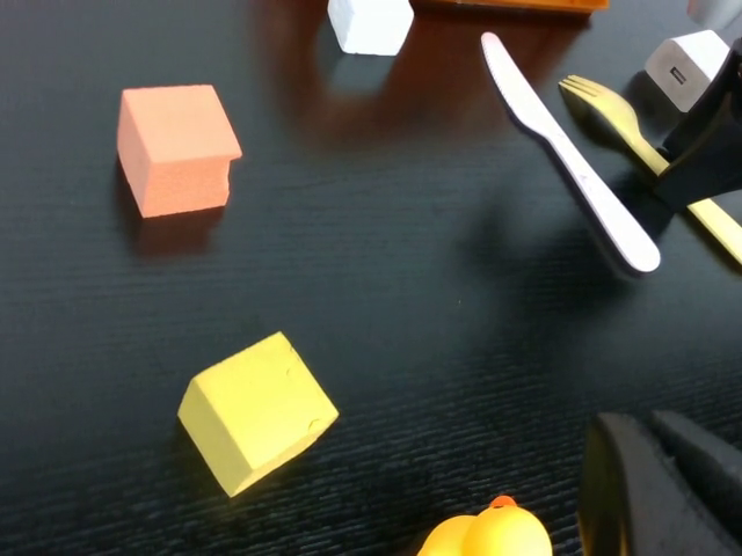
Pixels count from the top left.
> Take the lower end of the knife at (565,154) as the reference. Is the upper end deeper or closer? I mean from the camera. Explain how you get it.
Ends: upper (479,38); lower (654,270)
Axis, lower to upper (right, down, forward): x=-0.47, y=-0.81, z=0.35
Result: deeper
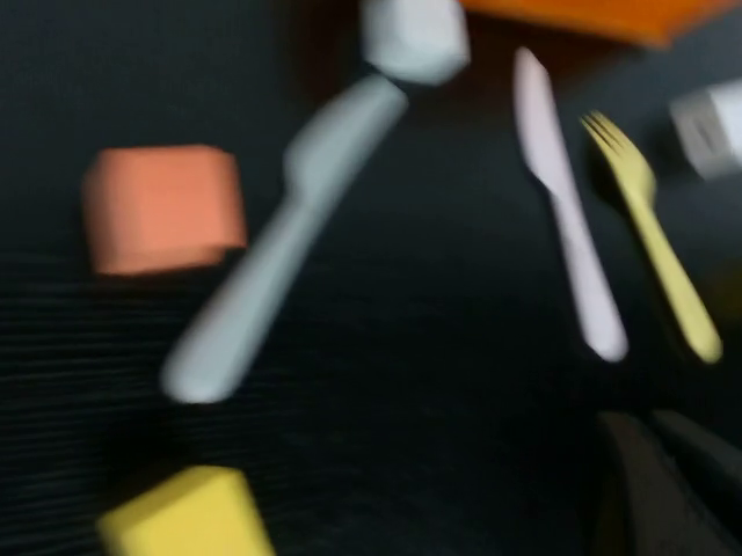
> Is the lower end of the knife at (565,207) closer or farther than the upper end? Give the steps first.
Ends: lower (614,361); upper (516,50)
Axis, upper to lower (right, down, forward): x=0.26, y=0.95, z=-0.14
Result: closer
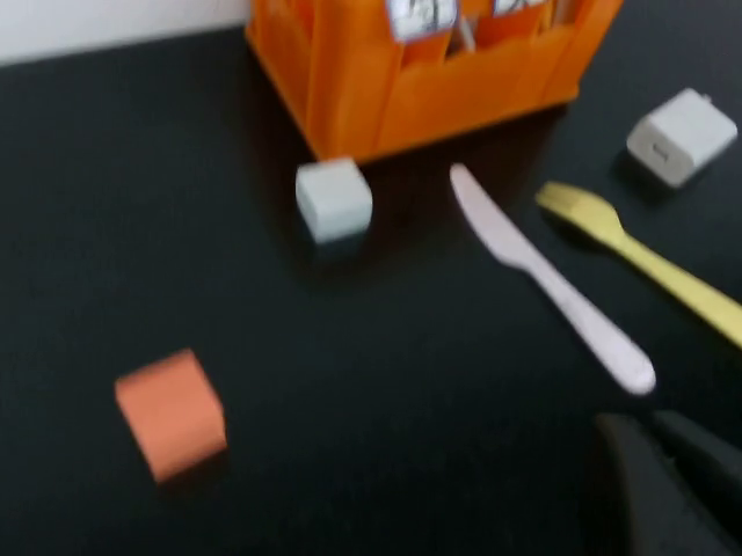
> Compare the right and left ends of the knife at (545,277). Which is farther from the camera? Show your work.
Ends: left (443,176); right (655,387)
Axis, right to left (right, down, forward): x=-0.61, y=-0.70, z=0.37
Result: the left end
